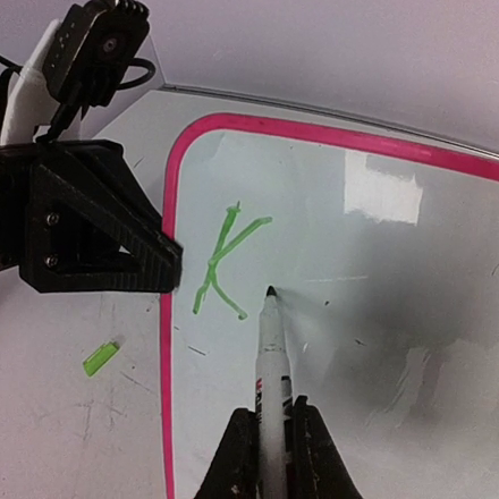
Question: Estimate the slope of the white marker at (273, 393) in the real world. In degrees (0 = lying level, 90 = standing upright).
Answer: 28 degrees

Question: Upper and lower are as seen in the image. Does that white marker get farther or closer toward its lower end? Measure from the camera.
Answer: closer

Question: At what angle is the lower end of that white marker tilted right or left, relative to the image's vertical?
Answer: right by 1 degree

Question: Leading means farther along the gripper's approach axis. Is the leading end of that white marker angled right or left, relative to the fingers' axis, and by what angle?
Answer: left by 1 degree

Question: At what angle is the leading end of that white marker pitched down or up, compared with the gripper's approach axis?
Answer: down by 6 degrees

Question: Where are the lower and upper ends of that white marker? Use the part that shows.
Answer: (276, 498) and (271, 287)

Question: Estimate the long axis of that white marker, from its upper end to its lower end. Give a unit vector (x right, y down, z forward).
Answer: (-0.04, 0.40, -0.92)

